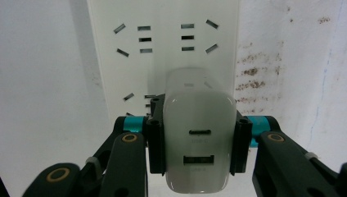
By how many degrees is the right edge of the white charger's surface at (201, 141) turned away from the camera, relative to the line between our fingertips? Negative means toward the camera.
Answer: -1
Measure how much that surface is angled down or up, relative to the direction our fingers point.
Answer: Down by 1°.
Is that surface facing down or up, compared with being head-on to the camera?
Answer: Down.
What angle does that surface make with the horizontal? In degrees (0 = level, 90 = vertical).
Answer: 1°.
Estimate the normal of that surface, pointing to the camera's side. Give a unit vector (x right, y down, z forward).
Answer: x=-0.01, y=0.32, z=-0.95
